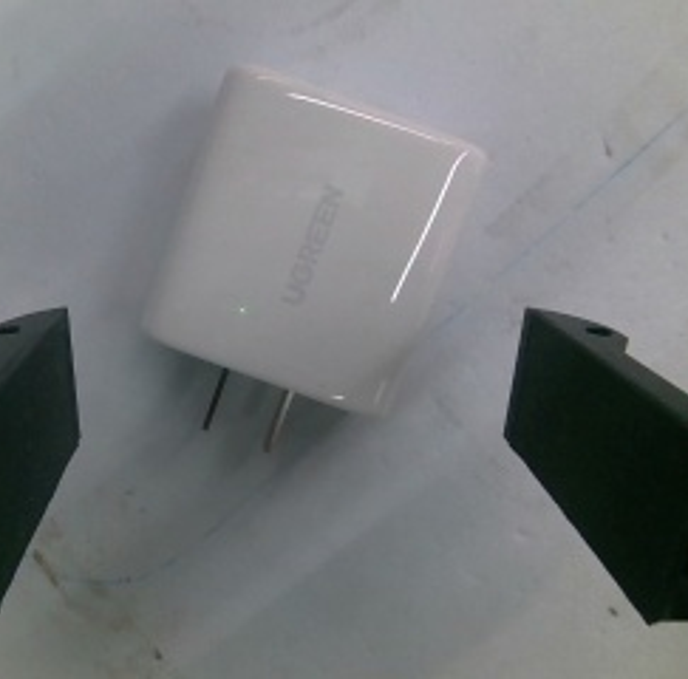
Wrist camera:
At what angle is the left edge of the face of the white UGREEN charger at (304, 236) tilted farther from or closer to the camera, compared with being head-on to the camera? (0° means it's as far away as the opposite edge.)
5° closer.
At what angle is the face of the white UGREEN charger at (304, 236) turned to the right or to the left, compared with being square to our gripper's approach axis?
1° left.
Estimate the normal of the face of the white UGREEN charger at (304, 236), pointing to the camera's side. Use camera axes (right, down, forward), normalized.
x=0.14, y=0.11, z=-0.98
